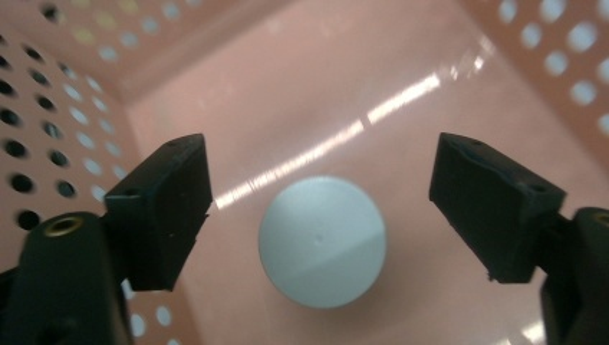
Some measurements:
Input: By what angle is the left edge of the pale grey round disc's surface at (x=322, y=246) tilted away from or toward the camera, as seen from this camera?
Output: away by 10°
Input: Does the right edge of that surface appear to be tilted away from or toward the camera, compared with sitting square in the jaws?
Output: toward
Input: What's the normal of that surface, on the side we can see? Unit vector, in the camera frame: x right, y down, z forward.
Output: [-0.22, -0.19, -0.96]
